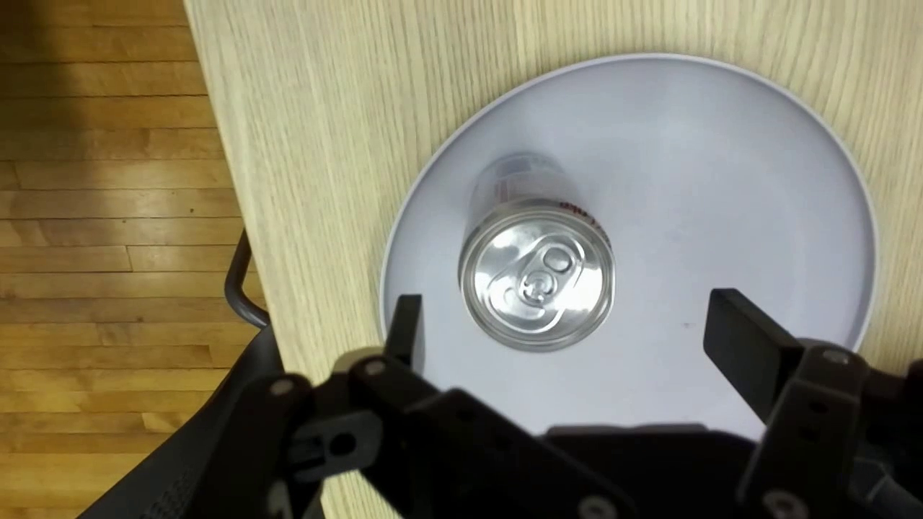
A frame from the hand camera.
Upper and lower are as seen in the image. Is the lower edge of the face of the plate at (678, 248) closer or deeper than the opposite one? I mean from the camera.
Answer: deeper
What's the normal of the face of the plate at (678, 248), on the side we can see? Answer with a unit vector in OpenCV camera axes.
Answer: x=-0.02, y=0.37, z=-0.93
